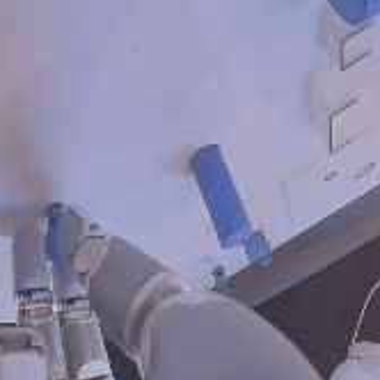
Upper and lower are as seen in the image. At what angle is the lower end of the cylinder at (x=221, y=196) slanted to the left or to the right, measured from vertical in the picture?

23° right.

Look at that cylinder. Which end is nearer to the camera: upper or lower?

Lower.

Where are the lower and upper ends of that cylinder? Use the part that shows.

(x=240, y=244) and (x=200, y=149)

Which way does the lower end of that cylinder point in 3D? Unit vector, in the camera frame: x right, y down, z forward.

x=0.38, y=0.77, z=-0.51

